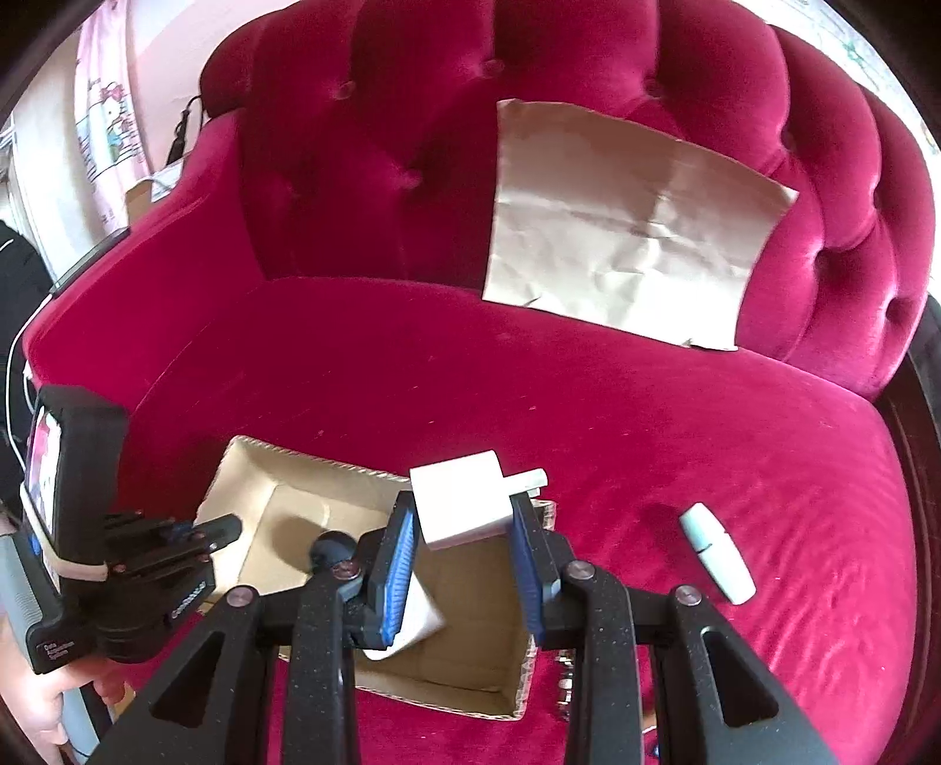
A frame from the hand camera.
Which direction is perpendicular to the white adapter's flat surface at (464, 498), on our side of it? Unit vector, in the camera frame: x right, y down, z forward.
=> x=0.01, y=-0.52, z=-0.85
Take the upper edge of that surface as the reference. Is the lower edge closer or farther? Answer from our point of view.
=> Closer
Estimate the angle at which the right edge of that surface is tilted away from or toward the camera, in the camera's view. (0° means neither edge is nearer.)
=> 0°
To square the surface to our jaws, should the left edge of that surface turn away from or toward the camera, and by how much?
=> 0°
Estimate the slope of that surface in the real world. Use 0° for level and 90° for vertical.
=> 10°
